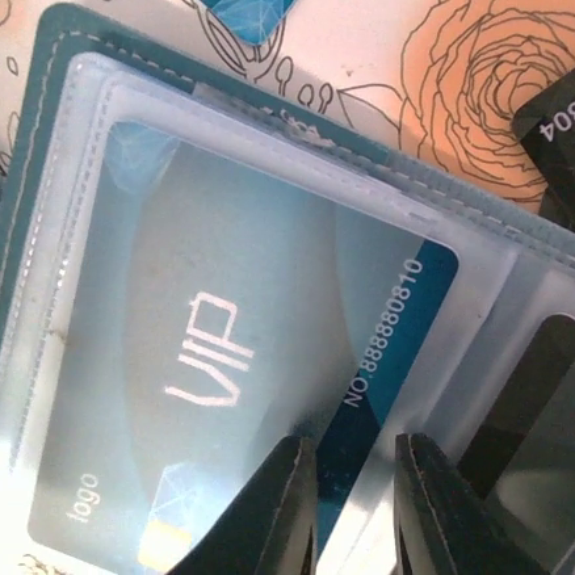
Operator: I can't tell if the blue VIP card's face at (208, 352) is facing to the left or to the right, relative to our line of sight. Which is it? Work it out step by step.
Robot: Normal (right, down, forward): x=-0.34, y=0.31, z=-0.89
Result: left
